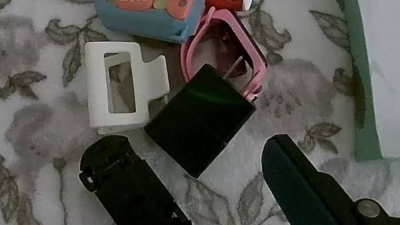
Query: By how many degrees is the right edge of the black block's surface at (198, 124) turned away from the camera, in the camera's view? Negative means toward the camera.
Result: 2
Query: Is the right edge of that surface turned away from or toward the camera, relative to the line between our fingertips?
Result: toward the camera
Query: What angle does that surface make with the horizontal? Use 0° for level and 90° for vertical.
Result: 11°
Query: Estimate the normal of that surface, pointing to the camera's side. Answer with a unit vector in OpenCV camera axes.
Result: [0.04, -0.02, -1.00]
